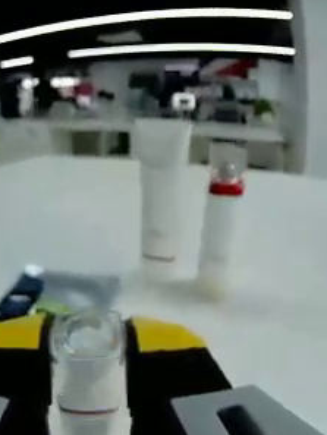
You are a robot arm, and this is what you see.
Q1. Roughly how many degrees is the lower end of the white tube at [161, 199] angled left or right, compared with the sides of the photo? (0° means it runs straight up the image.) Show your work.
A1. Ends: lower [156, 278]; upper [162, 119]
Result: 2° left

